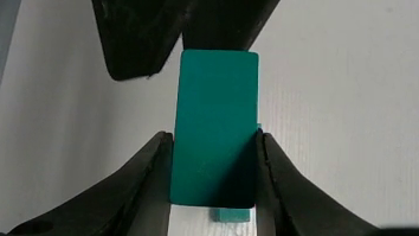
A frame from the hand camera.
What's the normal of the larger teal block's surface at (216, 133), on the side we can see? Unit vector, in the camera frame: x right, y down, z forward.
[0.02, -0.25, -0.97]
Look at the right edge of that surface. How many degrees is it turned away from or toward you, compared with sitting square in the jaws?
away by 4°
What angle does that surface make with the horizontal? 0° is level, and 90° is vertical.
6°
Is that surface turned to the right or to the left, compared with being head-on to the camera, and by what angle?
right by 2°
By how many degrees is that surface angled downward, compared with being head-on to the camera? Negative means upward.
-13
